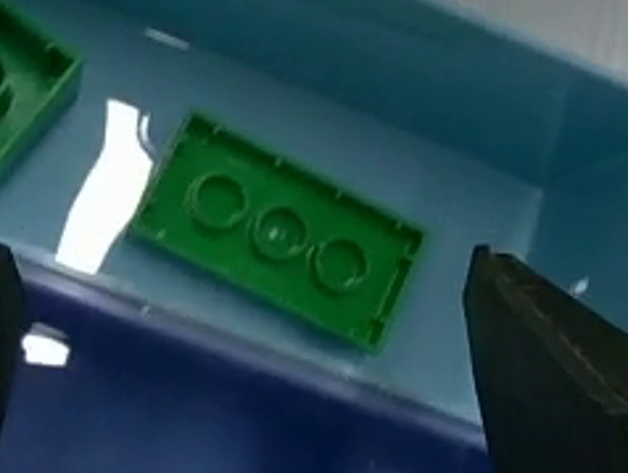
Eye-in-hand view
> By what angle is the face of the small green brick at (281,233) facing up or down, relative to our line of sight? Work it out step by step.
Normal (right, down, forward): x=0.22, y=-0.11, z=-0.97
Result: 7 deg up
